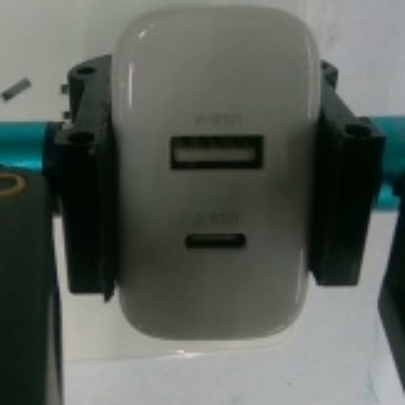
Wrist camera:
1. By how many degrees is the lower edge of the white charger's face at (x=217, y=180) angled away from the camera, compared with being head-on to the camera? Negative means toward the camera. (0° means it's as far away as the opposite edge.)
17
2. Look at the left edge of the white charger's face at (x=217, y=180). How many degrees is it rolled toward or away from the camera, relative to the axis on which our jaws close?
away by 1°
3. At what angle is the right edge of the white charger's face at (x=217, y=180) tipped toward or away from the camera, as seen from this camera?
away by 6°
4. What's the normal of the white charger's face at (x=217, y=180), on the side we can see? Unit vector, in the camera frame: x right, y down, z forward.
x=0.08, y=0.33, z=-0.94
